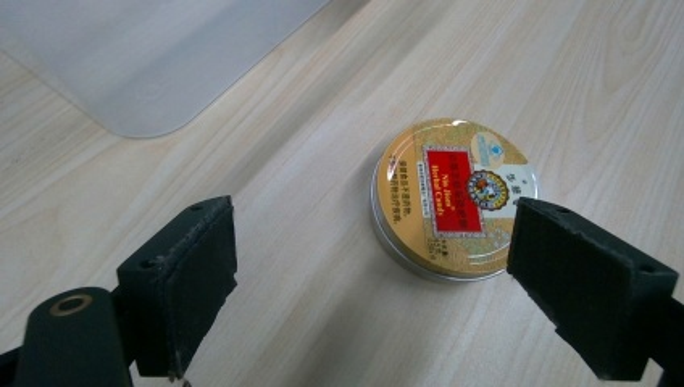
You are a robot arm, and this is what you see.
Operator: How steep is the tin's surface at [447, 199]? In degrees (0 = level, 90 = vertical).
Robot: 0 deg.
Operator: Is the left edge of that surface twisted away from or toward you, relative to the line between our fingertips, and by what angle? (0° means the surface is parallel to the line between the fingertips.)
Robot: 4 deg toward me.
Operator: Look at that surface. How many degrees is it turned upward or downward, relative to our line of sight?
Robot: 25 deg upward.
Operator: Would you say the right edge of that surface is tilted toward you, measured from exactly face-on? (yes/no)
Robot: No.
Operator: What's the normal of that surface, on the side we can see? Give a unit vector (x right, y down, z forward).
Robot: x=0.08, y=-0.41, z=-0.91
